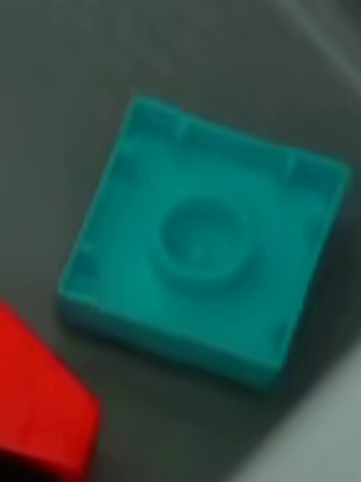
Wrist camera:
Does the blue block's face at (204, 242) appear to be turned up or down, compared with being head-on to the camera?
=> Up
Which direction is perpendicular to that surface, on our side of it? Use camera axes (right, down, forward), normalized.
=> x=0.07, y=-0.45, z=-0.89
